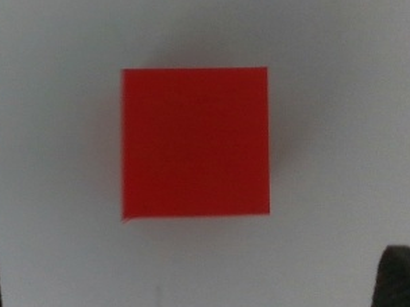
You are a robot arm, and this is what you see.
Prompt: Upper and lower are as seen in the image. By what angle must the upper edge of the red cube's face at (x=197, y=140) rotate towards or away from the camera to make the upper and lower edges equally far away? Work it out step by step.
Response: Normal (right, down, forward): [0.11, -0.01, -0.99]
Result: Turn it 2 degrees towards the camera

